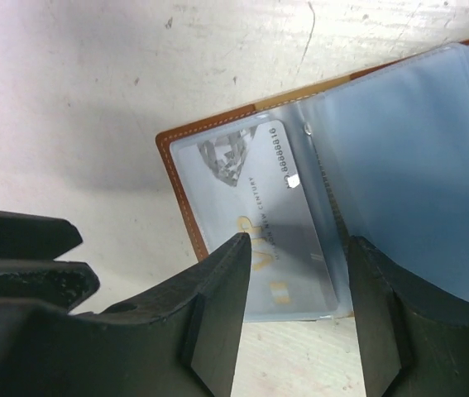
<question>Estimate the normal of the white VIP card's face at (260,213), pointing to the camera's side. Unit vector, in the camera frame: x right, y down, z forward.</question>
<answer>[-0.52, 0.32, -0.79]</answer>
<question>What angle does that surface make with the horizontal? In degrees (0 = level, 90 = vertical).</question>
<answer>2°</answer>
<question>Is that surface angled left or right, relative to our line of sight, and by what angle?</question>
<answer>left by 30°</answer>
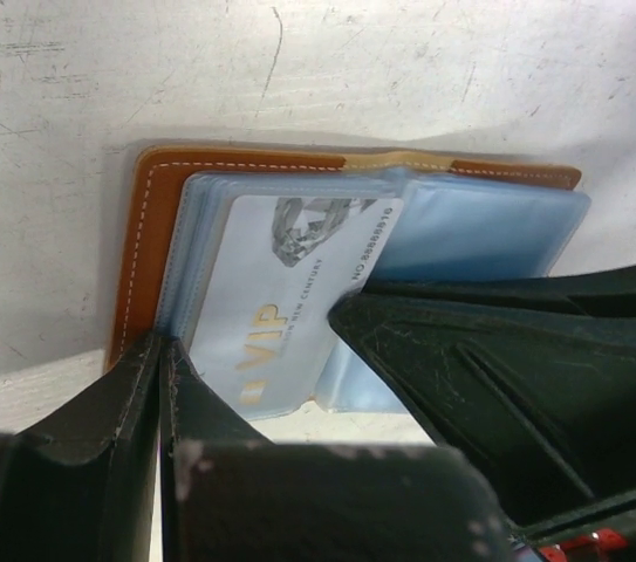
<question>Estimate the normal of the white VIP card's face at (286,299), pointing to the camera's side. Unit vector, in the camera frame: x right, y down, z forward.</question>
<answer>[0.47, 0.56, -0.68]</answer>
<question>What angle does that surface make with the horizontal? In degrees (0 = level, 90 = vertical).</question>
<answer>6°</answer>
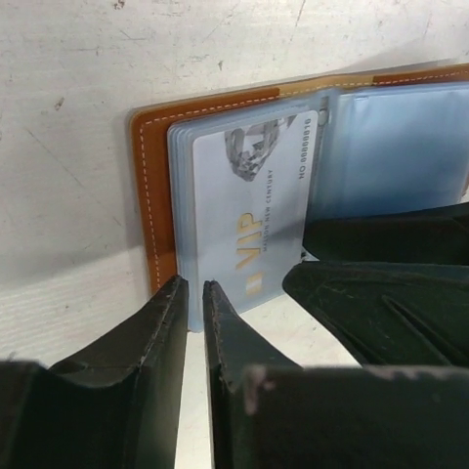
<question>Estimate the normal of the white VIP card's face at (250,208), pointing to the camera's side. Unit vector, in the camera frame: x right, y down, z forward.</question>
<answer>[0.55, 0.46, -0.69]</answer>
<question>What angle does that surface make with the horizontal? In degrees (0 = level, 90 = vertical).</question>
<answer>3°</answer>
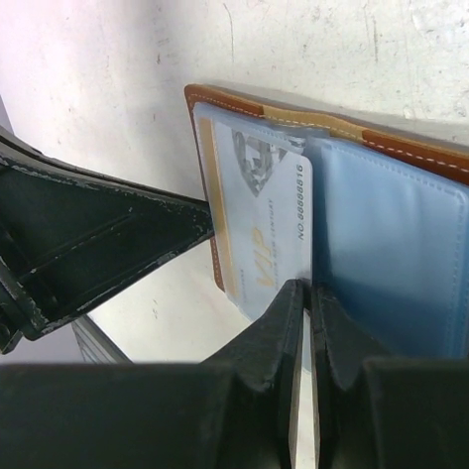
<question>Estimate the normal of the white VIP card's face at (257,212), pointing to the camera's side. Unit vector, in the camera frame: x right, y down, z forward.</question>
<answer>[-0.85, 0.30, -0.42]</answer>
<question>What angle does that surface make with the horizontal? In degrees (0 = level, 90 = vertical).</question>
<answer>3°</answer>
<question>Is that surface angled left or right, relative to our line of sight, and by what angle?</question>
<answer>left by 60°</answer>
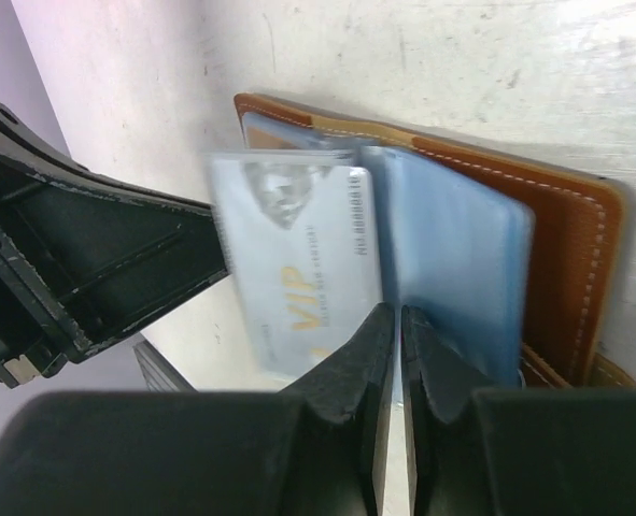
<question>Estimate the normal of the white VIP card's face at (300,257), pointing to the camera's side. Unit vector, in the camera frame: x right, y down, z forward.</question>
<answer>[-0.40, 0.46, -0.79]</answer>
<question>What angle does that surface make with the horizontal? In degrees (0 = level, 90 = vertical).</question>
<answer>32°</answer>
